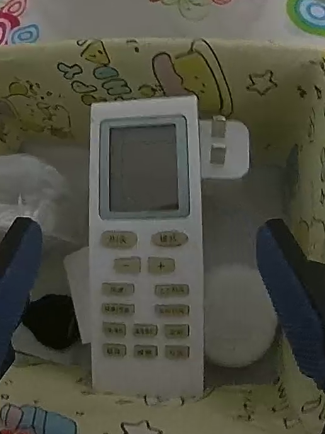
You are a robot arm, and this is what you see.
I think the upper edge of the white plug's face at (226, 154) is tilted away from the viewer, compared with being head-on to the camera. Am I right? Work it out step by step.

Normal (right, down, forward): [-0.05, -0.27, -0.96]
Result: yes

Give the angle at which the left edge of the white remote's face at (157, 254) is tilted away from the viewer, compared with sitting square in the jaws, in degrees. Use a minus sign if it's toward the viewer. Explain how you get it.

Normal (right, down, forward): [-0.15, -0.03, -0.99]
Line between the fingertips: [1.00, 0.00, 0.04]
Result: 11

